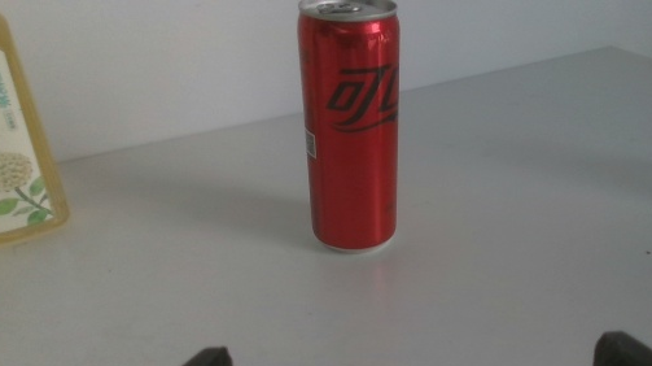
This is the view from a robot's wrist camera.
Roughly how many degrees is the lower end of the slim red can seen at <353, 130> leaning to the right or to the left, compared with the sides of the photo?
right by 2 degrees
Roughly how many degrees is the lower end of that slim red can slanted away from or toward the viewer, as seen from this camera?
away by 32 degrees
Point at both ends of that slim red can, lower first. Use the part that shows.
<356, 251> and <349, 0>
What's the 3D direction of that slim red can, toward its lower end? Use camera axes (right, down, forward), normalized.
x=0.05, y=0.81, z=0.59
